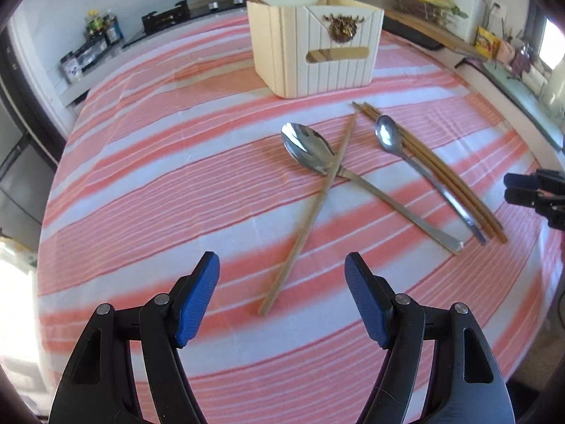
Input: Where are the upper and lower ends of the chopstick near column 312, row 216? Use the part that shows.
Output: column 357, row 113 and column 262, row 315
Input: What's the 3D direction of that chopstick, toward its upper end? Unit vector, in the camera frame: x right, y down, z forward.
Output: (0.44, -0.81, 0.38)
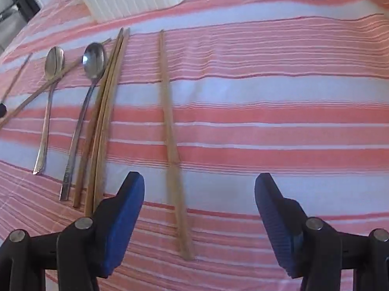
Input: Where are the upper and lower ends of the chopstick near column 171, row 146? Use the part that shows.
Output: column 161, row 30 and column 186, row 261
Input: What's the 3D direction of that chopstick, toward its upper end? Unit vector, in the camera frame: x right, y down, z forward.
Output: (-0.15, -0.84, 0.53)
